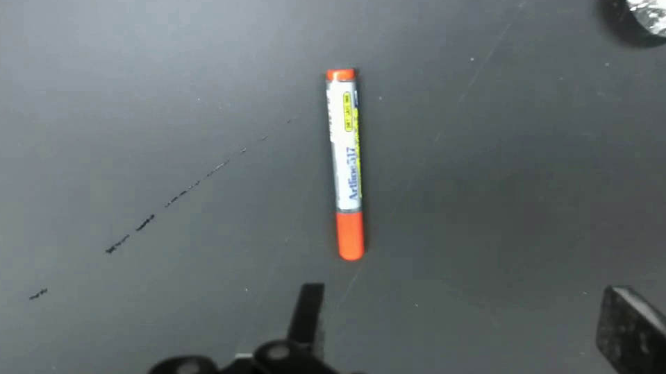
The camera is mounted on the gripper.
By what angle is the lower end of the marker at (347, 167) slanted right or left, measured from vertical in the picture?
Right by 4°.

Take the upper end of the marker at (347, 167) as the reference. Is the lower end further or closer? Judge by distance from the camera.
Further.

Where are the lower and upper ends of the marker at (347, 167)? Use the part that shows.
(352, 260) and (340, 69)

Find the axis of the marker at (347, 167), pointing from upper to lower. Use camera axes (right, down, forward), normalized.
[0.07, 0.95, 0.30]

